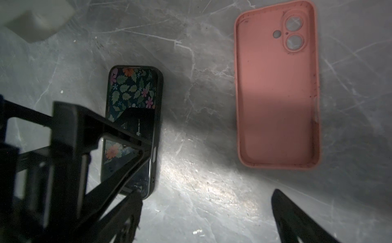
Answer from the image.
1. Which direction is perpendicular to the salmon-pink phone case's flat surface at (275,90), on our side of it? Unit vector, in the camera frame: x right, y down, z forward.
(-0.28, 0.01, -0.96)
